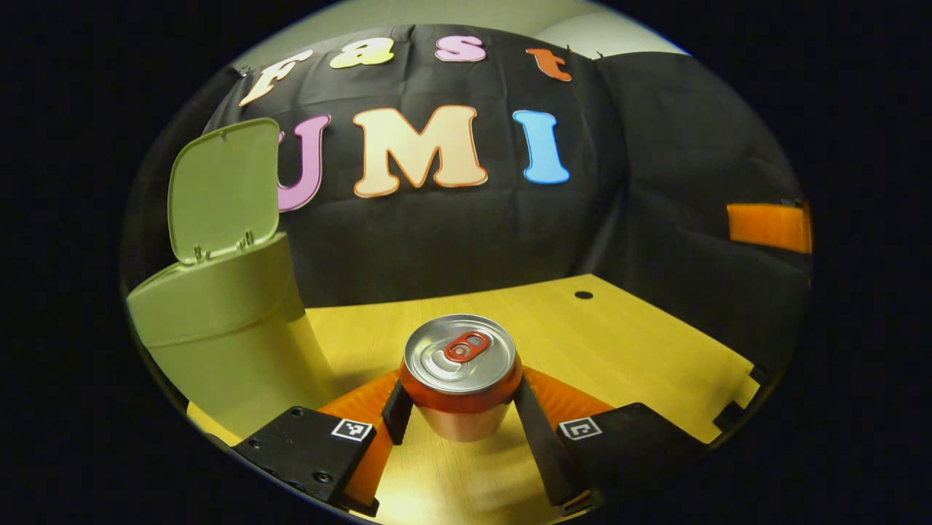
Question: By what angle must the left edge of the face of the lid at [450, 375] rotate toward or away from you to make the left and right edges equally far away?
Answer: Turn it toward me by 5 deg.

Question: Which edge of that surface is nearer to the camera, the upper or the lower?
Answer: Lower.

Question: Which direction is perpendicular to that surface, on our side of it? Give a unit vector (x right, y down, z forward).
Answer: [-0.03, -0.77, -0.64]

